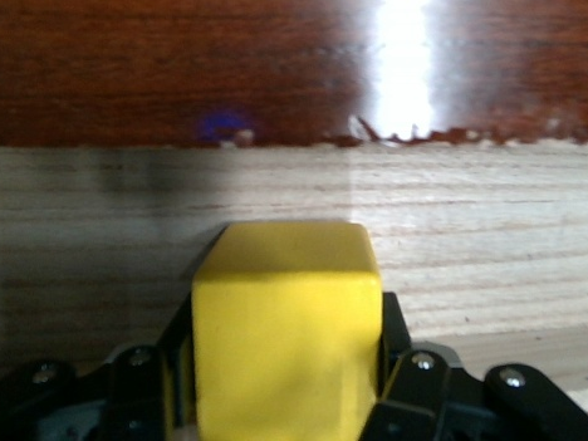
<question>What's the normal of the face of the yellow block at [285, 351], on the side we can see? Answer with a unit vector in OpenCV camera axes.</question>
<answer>[-0.02, 0.22, -0.97]</answer>
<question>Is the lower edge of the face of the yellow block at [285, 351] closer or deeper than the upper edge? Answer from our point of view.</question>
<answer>deeper</answer>
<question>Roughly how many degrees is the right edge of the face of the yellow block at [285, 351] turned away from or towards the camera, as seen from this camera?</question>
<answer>2° towards</answer>
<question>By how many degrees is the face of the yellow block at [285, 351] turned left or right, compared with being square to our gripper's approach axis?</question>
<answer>2° right</answer>
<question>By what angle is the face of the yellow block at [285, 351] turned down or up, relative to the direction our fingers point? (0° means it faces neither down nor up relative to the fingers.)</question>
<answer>3° up</answer>
